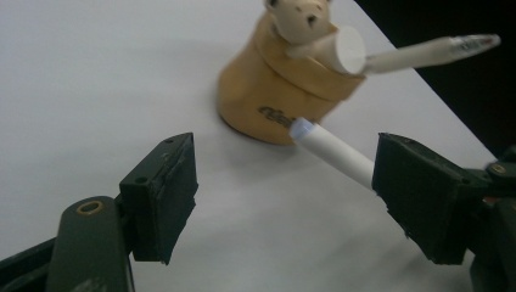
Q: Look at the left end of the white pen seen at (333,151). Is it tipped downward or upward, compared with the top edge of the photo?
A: Upward.
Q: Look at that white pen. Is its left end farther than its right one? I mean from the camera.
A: No.
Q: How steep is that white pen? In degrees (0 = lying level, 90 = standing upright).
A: 7 deg.
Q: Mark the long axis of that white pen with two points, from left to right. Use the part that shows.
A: (292,124) and (378,180)
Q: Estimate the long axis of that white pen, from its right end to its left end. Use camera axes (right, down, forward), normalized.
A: [-0.81, -0.48, -0.33]
